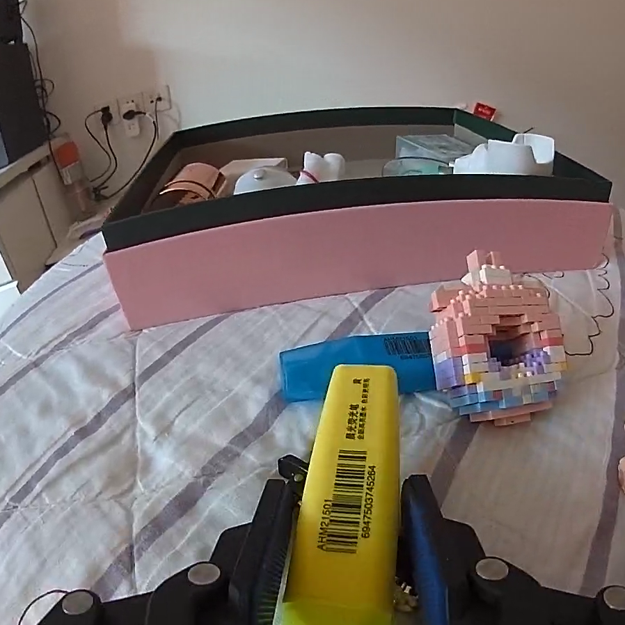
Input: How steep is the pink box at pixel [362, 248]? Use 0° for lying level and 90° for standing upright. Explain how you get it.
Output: Ends: right [615, 228]; left [112, 300]
Axis, left to right (right, down, forward): [0.98, -0.18, 0.05]
Up: [-0.07, -0.82, -0.57]
Result: 2 deg
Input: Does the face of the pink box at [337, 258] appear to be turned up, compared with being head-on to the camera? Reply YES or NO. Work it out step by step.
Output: Normal (right, down, forward): [0.14, 0.54, -0.83]
Result: NO
